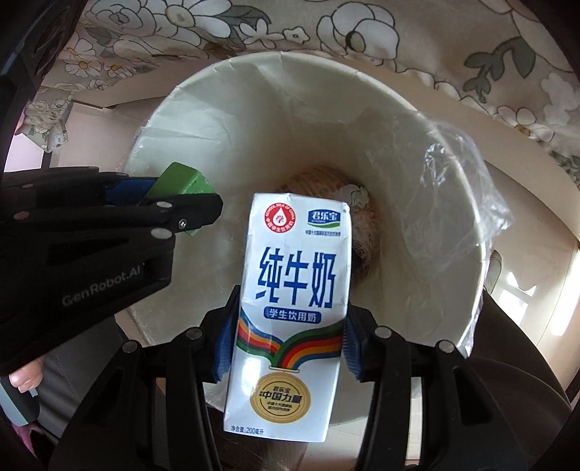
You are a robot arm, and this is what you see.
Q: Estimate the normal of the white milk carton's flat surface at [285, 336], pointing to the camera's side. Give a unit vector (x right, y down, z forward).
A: (-0.05, -0.31, -0.95)
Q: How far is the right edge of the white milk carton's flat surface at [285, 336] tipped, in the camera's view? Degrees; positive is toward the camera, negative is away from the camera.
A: 4
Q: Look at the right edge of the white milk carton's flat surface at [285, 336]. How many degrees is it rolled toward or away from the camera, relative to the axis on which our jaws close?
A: toward by 4°
